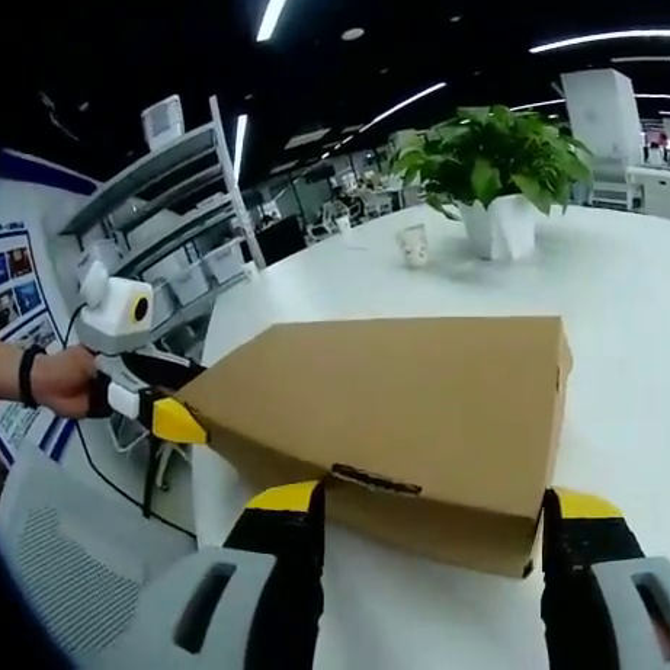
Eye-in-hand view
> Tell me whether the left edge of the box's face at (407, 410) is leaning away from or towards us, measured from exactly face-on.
Away
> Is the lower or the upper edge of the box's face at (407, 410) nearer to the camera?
Lower
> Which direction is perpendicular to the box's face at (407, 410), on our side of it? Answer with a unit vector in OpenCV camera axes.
x=-0.37, y=-0.85, z=-0.37
